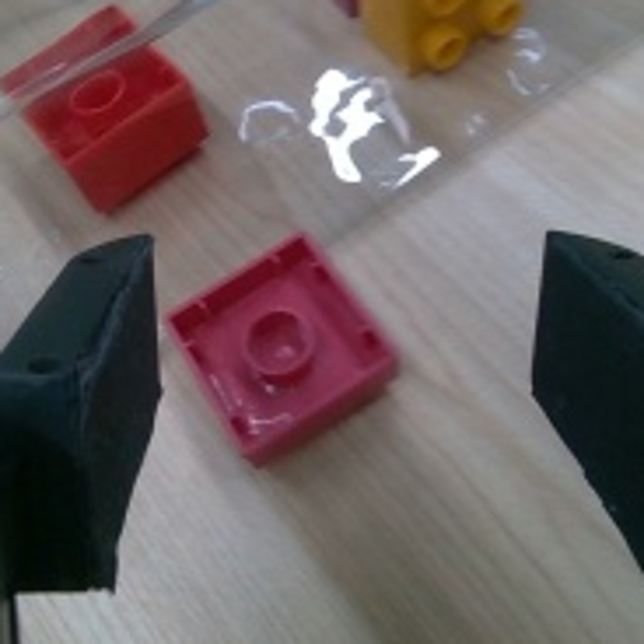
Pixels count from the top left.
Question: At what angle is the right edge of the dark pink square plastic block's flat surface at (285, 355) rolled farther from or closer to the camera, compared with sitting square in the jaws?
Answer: Closer to the camera by 9 deg.

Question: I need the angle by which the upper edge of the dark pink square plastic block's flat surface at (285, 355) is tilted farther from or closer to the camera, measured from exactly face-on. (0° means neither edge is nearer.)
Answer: Farther from the camera by 19 deg.

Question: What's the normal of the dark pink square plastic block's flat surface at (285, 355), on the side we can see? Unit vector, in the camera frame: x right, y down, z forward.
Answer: x=-0.11, y=-0.37, z=-0.92

